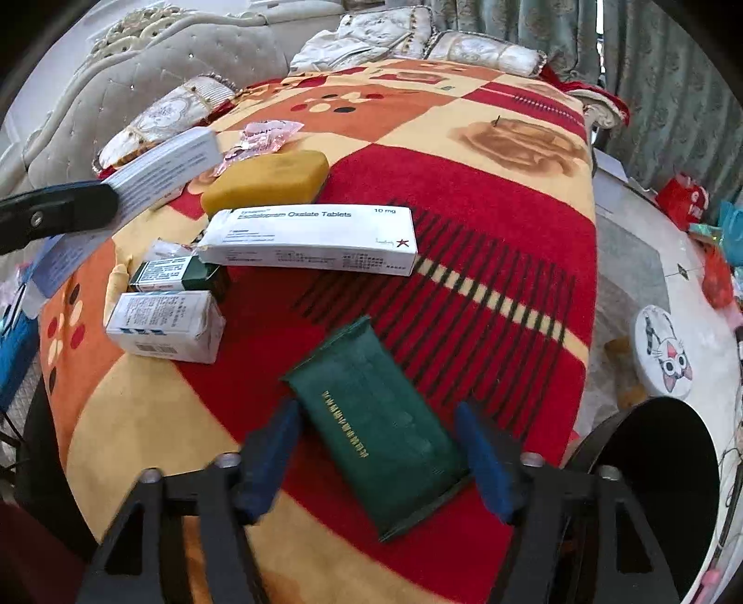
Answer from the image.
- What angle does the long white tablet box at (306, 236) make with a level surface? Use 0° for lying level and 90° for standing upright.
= 11°
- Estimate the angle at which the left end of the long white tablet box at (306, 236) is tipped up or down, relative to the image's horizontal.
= up by 1°
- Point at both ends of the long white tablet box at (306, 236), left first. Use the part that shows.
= (196, 239) and (417, 243)
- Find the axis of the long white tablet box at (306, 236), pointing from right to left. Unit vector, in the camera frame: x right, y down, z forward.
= [-1.00, -0.06, -0.08]
